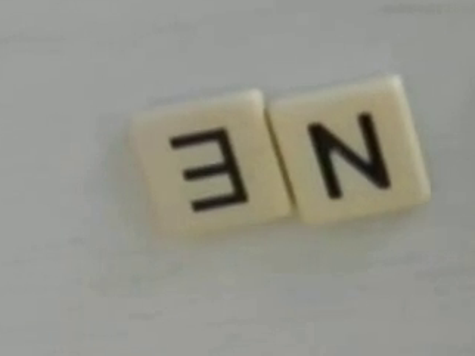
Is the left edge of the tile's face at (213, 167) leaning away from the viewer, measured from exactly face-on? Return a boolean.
True
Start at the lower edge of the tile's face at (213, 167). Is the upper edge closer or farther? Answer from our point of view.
Closer
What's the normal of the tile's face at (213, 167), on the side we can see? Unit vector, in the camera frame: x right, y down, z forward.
(-0.24, 0.28, -0.93)
